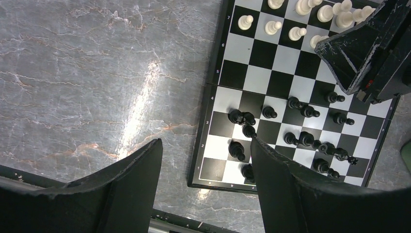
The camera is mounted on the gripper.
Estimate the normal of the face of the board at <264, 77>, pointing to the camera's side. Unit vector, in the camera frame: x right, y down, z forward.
(0.11, 0.21, -0.97)
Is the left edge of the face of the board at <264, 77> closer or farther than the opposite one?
Closer.
